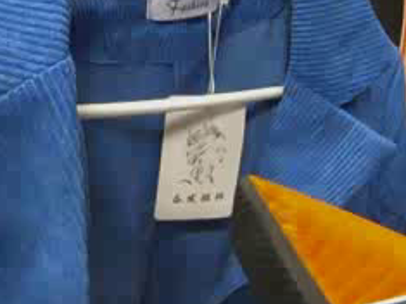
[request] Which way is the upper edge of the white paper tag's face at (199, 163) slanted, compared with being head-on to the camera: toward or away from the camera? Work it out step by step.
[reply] Normal (right, down, forward): [0.26, 0.35, -0.90]
Result: toward
